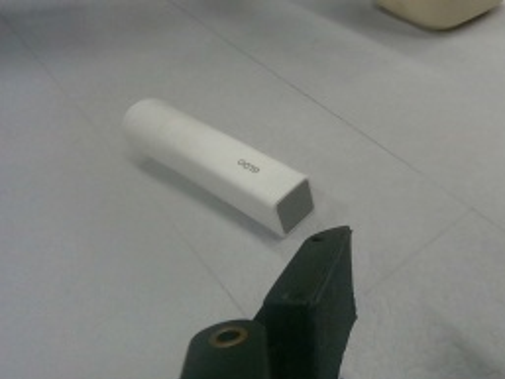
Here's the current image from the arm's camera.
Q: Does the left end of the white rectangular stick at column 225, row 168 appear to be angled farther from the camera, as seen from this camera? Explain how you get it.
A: Ends: left column 125, row 114; right column 309, row 214
Axis, right to left (right, down, forward): x=-0.68, y=-0.39, z=0.62
Result: yes
